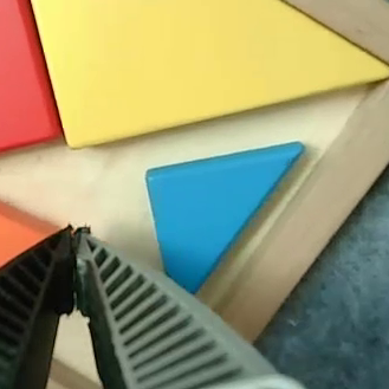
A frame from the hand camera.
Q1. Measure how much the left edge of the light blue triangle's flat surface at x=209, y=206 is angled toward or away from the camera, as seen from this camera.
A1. 3° toward

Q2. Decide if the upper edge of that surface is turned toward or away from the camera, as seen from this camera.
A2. Toward

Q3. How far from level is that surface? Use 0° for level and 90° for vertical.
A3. 0°

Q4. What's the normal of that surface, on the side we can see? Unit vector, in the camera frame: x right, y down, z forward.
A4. [0.02, 0.25, -0.97]

